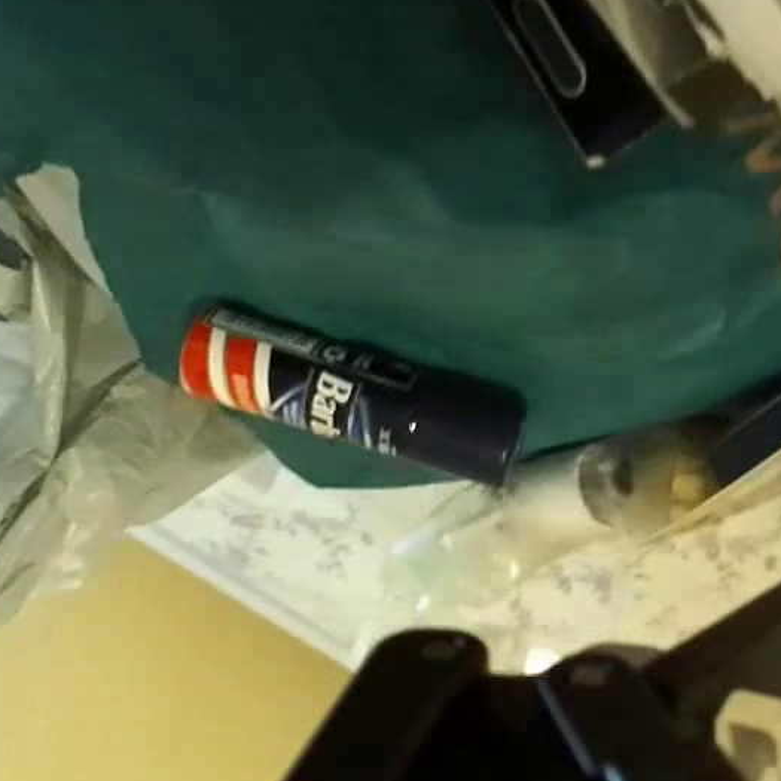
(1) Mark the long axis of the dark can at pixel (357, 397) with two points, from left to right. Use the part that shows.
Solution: (184, 342) and (519, 448)
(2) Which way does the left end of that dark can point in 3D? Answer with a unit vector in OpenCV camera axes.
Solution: [-0.94, -0.30, 0.16]
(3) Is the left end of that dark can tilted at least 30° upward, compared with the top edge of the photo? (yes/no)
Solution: No.
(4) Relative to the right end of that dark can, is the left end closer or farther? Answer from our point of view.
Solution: Farther.
